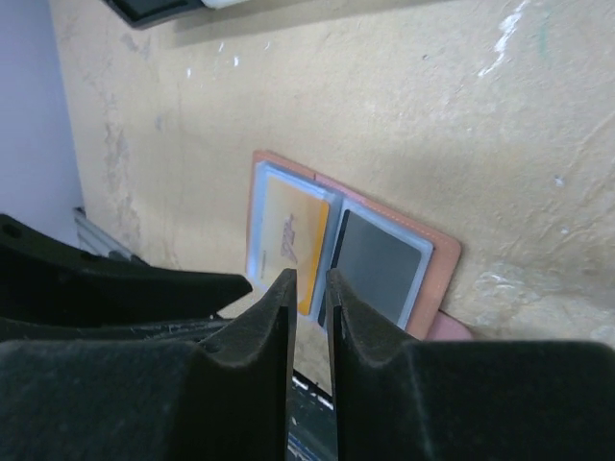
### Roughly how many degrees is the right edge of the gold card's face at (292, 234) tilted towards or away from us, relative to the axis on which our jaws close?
43 deg towards.

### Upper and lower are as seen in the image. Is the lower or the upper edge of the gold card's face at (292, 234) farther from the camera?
Lower.

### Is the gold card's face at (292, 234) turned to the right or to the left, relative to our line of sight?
Left.

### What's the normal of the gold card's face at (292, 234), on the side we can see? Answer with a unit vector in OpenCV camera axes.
x=-0.69, y=0.23, z=-0.68

